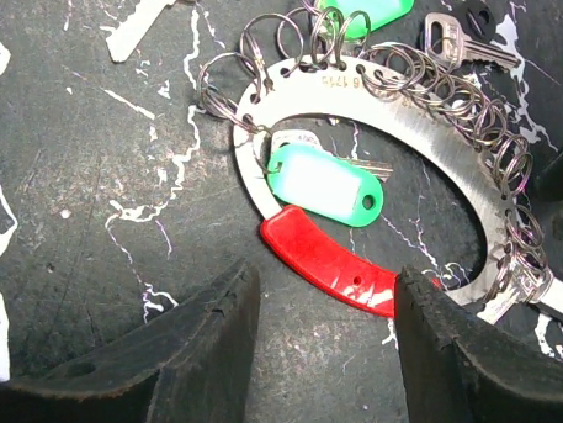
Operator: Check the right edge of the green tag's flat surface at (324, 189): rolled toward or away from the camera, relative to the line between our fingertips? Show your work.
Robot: Normal (right, down, forward): (0.34, -0.10, -0.93)
Line between the fingertips: (1.00, 0.00, -0.09)
Result: away
